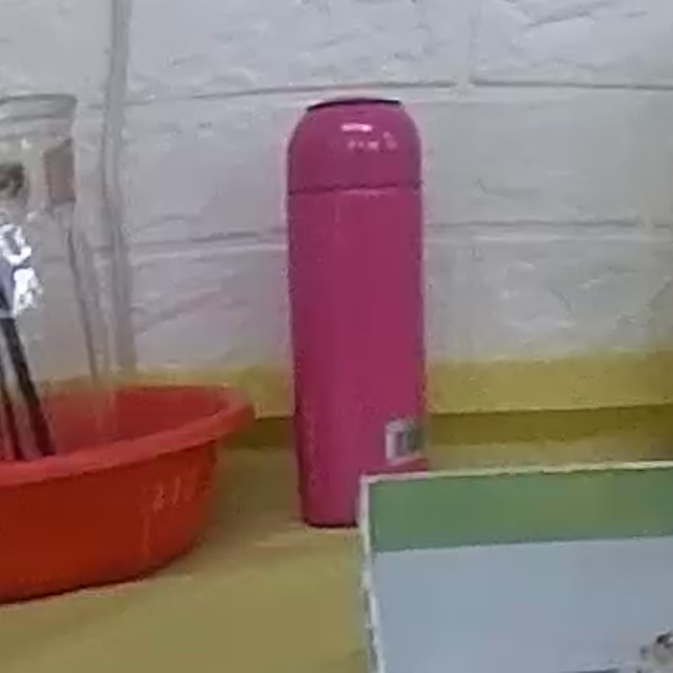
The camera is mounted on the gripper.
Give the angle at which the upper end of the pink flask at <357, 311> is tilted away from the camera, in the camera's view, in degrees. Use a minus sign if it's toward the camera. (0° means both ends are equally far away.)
-3
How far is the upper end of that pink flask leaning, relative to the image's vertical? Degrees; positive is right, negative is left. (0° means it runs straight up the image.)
1
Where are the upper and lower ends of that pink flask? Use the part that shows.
<365, 97> and <356, 526>
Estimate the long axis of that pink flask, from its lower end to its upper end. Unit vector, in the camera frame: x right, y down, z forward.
[-0.01, -1.00, -0.07]
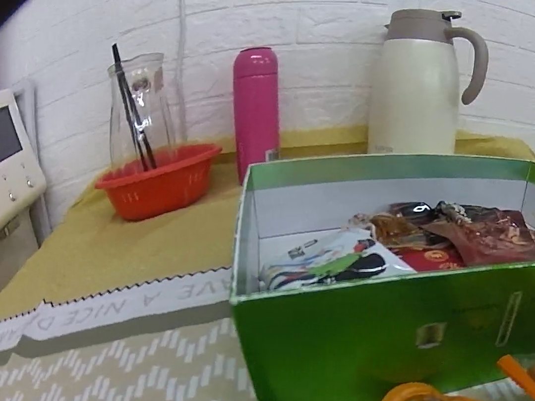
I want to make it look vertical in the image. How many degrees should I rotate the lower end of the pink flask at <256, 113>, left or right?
turn it left by 1 deg
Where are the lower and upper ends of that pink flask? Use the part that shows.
<258, 180> and <257, 47>
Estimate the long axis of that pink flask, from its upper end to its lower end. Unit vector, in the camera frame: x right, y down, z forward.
[0.10, 0.96, 0.25]
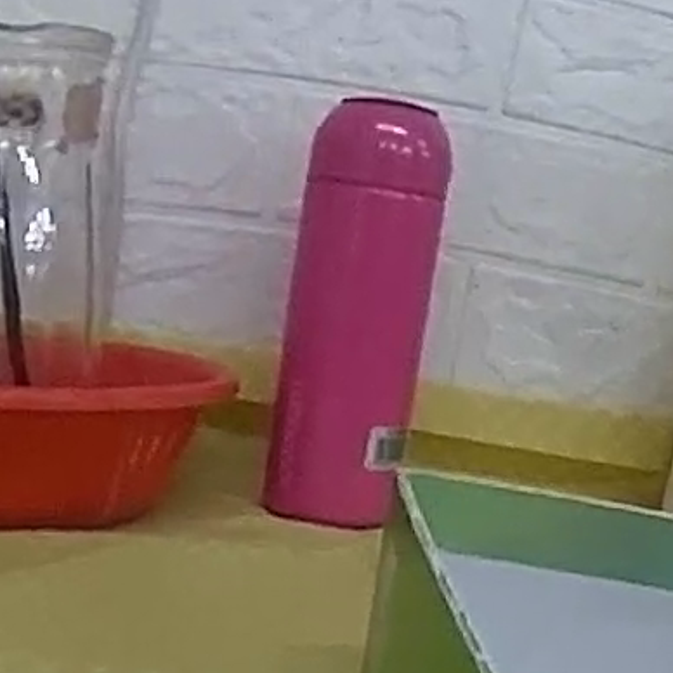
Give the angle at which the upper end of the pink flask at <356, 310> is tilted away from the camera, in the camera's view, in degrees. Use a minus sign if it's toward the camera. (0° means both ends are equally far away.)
-2
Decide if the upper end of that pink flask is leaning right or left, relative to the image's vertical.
right
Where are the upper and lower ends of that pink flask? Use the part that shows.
<391, 99> and <322, 524>
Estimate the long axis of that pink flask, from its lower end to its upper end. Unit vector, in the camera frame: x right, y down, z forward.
[0.15, -0.99, -0.05]
